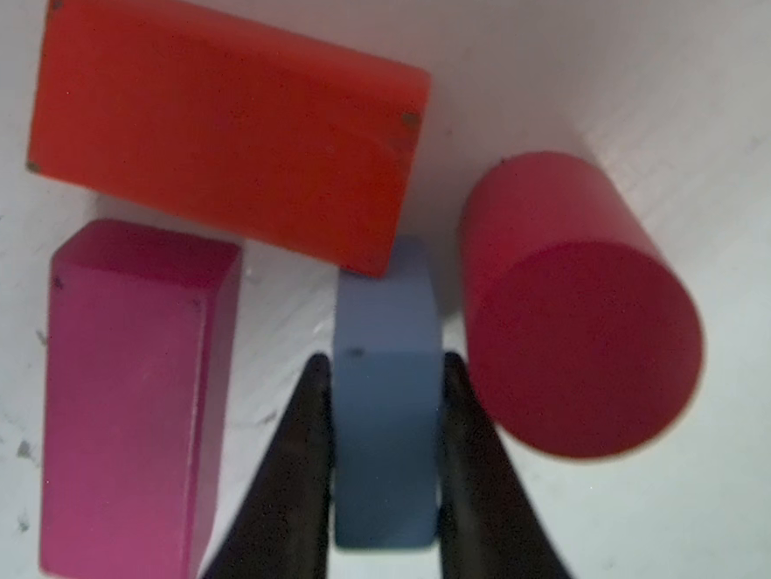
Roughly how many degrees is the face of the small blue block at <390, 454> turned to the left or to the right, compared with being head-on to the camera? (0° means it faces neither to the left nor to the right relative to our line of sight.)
To the right by 2°
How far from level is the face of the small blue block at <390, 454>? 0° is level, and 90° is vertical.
9°
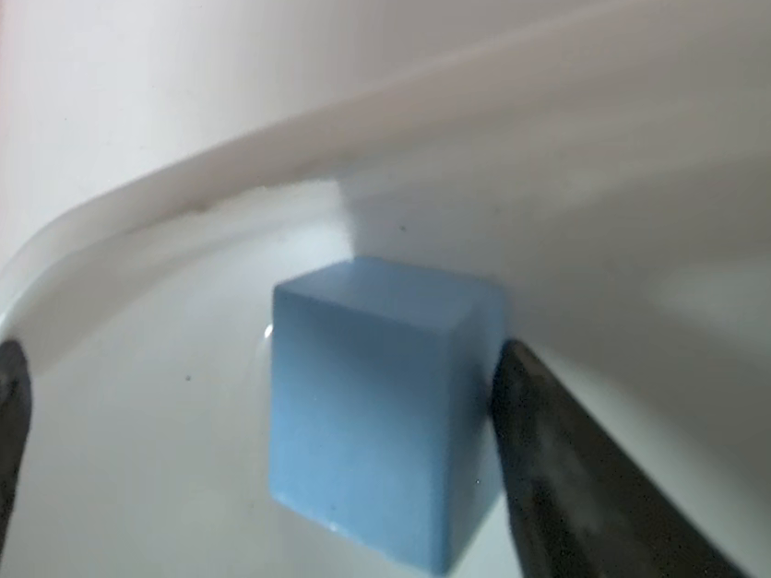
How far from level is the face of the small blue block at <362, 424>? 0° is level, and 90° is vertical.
3°
